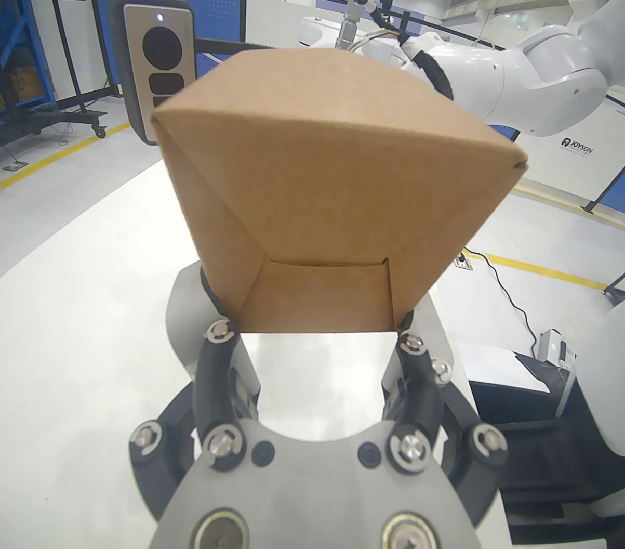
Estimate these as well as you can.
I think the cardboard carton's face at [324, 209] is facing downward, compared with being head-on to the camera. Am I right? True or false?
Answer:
true
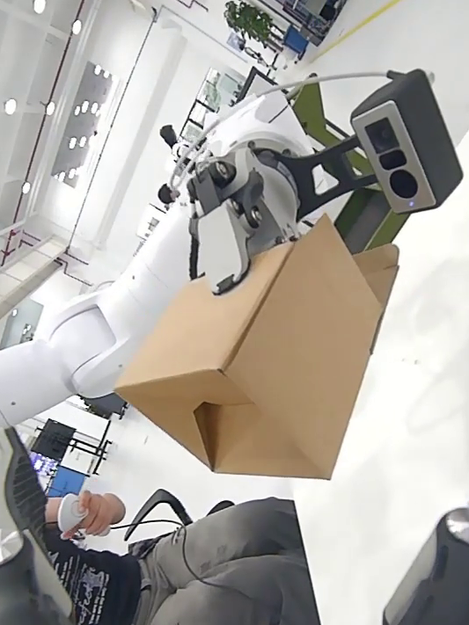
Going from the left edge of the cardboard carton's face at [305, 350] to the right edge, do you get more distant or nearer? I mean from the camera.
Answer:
more distant
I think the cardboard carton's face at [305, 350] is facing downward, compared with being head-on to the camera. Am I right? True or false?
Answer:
false
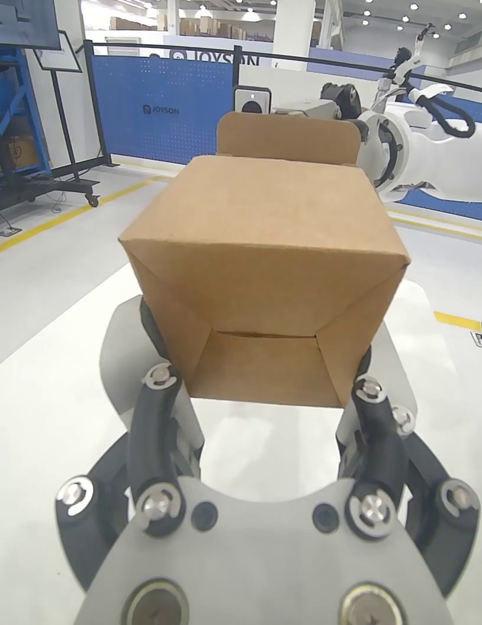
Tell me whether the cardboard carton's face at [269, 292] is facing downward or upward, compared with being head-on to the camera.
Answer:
down
